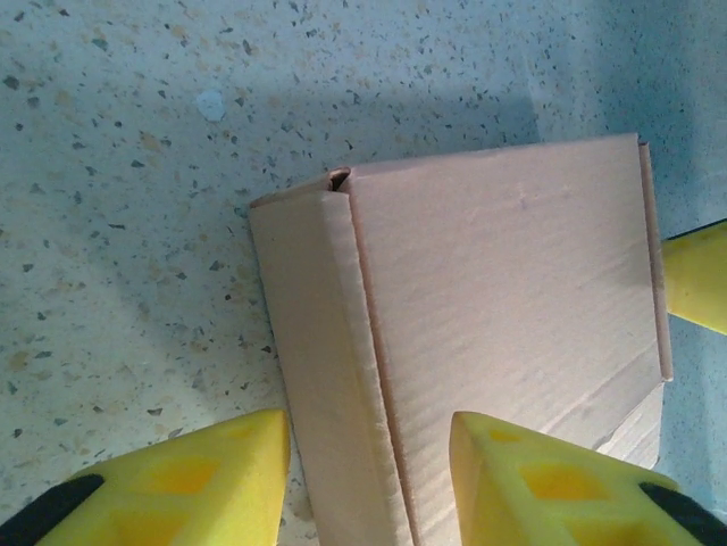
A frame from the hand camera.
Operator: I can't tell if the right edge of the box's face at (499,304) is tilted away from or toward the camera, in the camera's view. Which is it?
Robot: away
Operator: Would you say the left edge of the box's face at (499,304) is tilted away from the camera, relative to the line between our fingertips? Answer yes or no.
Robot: no
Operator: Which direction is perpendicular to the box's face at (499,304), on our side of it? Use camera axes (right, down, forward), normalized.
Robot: (0.59, 0.00, -0.80)
